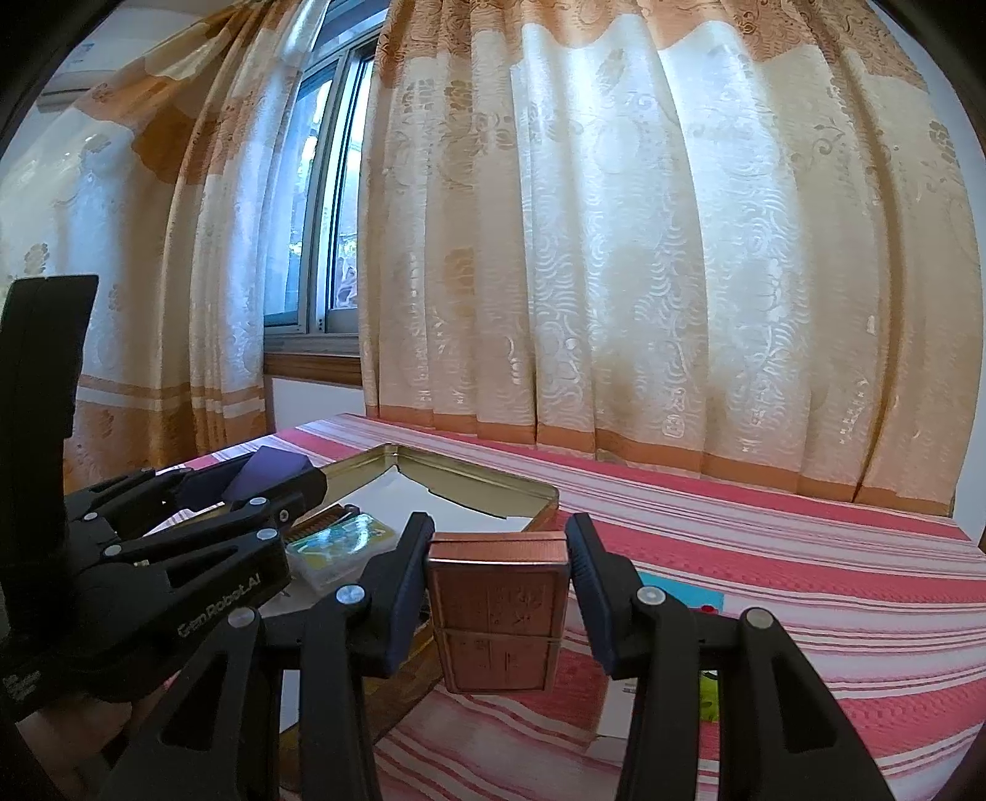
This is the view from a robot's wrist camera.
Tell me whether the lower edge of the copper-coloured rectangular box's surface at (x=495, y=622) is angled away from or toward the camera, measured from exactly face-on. Away from the camera
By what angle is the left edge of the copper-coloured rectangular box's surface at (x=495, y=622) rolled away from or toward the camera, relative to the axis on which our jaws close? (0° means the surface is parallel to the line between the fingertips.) Toward the camera by 1 deg
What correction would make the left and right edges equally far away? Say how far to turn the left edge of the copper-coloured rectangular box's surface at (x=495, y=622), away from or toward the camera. Turn it away from the camera by 1 deg
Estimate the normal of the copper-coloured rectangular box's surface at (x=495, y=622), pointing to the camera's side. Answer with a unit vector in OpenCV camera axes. x=0.01, y=0.11, z=-0.99
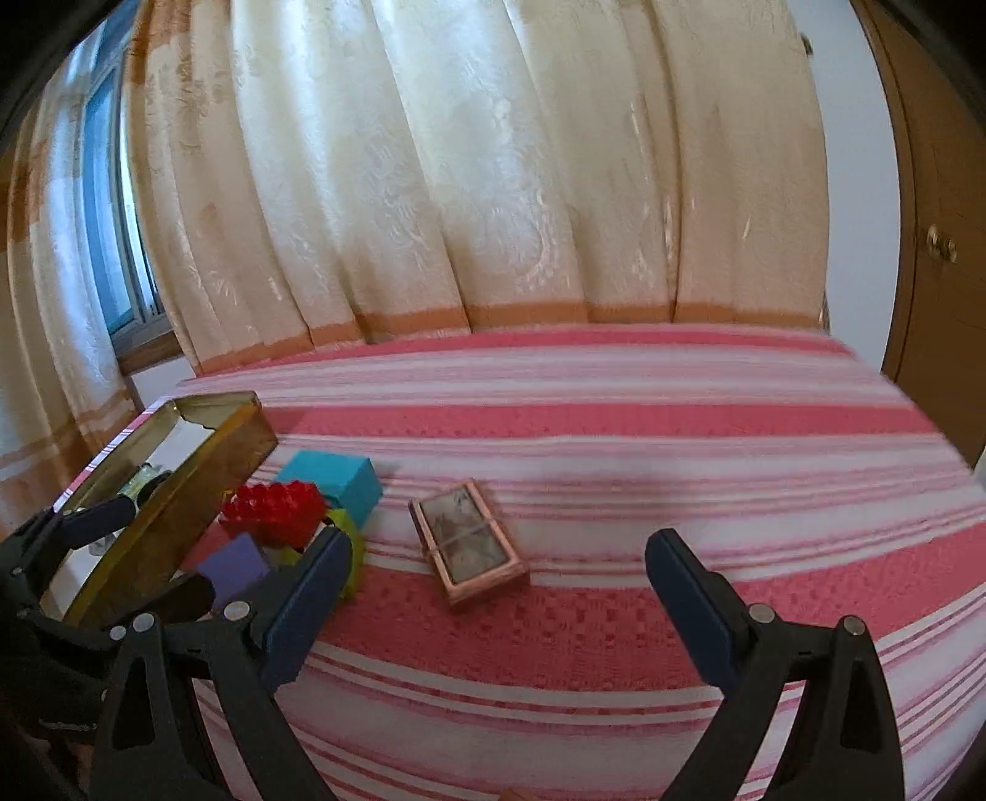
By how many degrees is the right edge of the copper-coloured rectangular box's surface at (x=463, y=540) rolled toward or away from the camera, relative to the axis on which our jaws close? Toward the camera by 9 deg
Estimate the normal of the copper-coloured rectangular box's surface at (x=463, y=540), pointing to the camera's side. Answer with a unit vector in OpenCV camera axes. x=-0.17, y=-0.84, z=-0.51
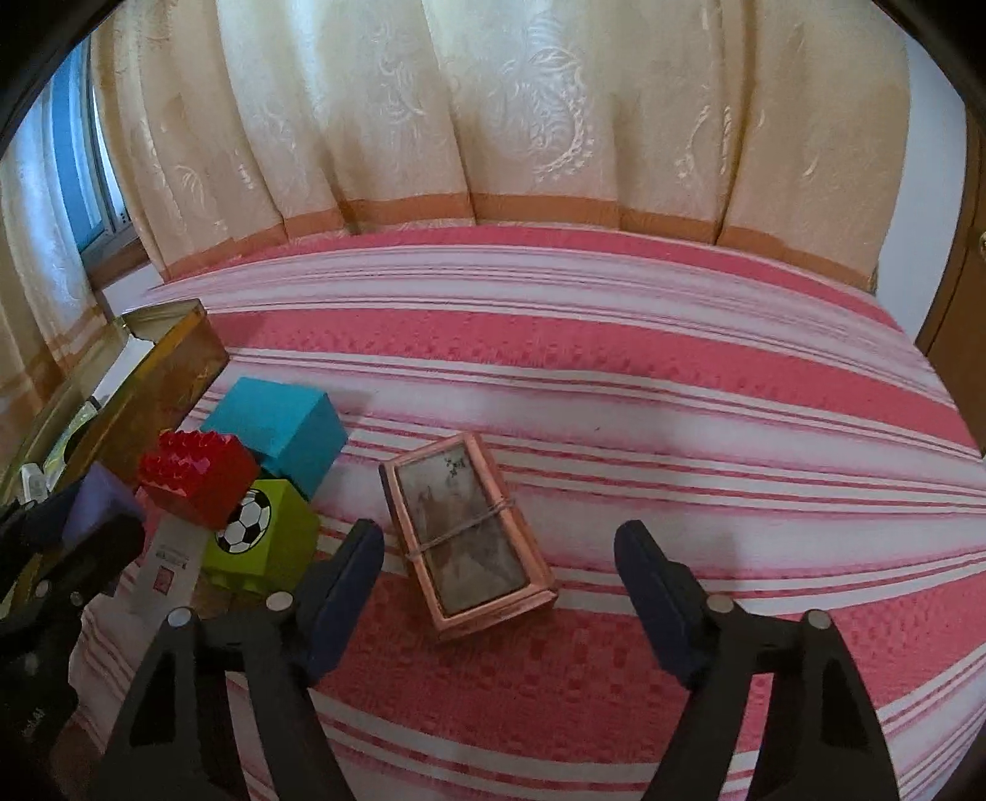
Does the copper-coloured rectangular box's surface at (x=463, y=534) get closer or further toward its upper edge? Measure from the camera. Further
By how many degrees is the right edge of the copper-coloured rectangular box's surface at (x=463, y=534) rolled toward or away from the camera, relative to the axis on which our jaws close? Toward the camera by 5 deg
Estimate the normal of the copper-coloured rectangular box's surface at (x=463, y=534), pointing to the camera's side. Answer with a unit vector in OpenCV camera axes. x=-0.10, y=-0.69, z=-0.72
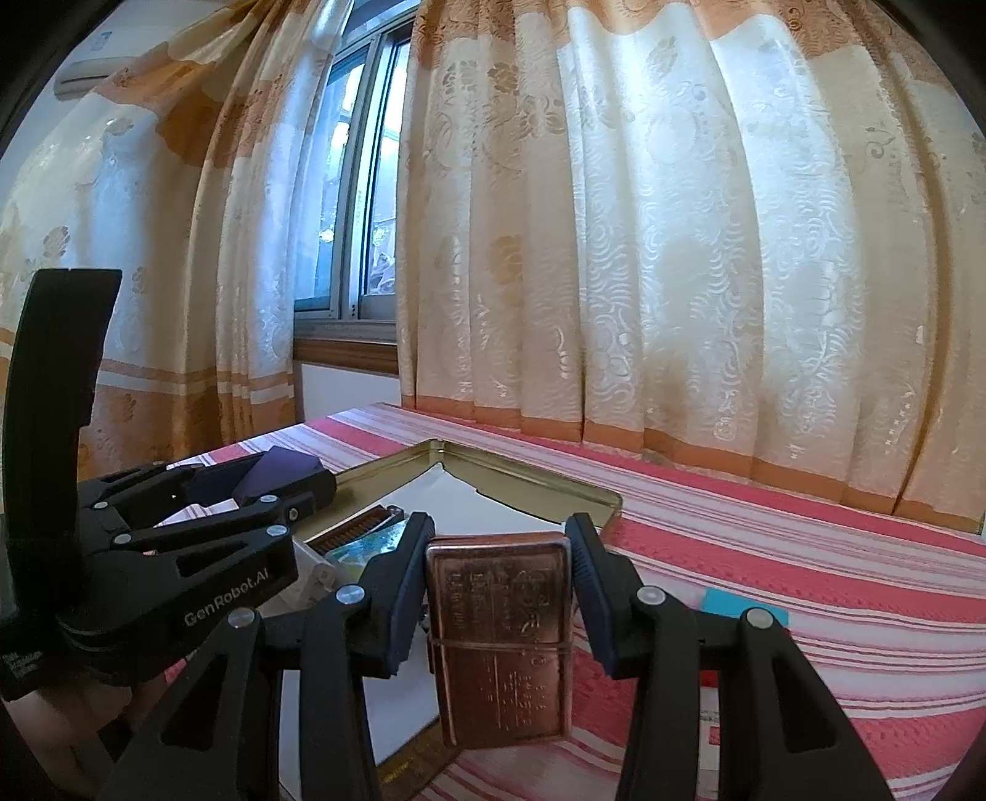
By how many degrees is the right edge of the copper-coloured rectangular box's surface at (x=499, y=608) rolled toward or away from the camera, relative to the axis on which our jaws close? Away from the camera by 1 deg
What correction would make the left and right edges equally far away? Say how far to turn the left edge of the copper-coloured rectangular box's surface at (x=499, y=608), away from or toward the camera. Turn it away from the camera by 2 deg
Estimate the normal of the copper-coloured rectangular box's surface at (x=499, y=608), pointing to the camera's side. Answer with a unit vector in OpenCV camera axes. x=0.01, y=-0.17, z=-0.98
